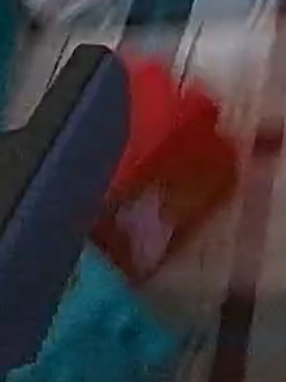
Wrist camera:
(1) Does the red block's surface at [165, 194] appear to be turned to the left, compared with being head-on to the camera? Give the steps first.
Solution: Normal (right, down, forward): (0.62, 0.46, -0.64)
Result: no
